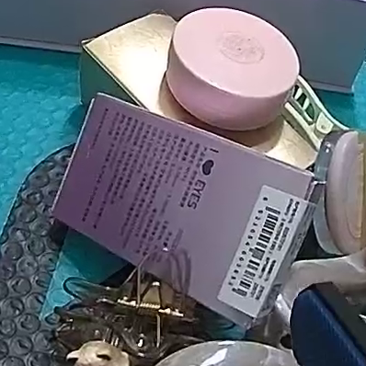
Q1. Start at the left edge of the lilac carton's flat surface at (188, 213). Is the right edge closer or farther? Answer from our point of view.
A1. Closer

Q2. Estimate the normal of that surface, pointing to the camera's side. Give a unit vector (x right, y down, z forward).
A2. (-0.47, -0.13, -0.87)

